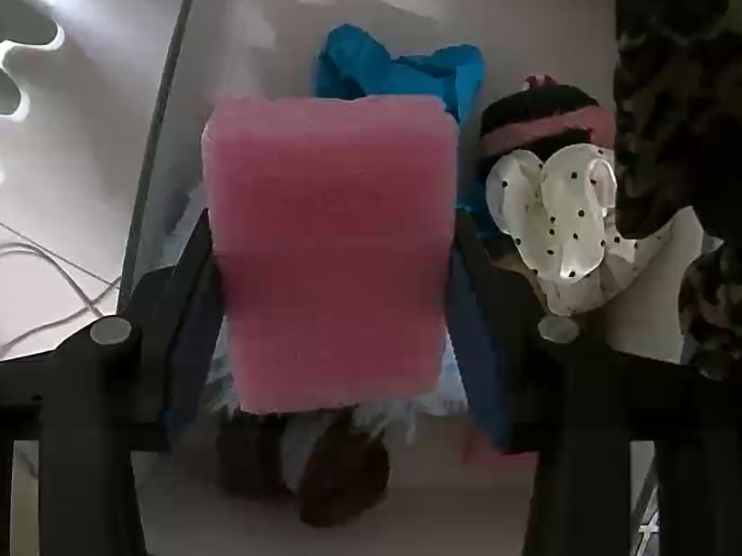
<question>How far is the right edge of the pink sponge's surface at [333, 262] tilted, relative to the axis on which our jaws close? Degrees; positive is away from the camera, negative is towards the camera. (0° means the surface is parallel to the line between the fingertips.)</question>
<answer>3</answer>
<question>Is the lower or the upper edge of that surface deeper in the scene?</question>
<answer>Lower.</answer>
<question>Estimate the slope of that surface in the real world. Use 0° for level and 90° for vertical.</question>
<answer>22°.</answer>
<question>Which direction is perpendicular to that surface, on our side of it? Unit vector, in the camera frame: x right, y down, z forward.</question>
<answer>[0.12, 0.52, -0.85]</answer>
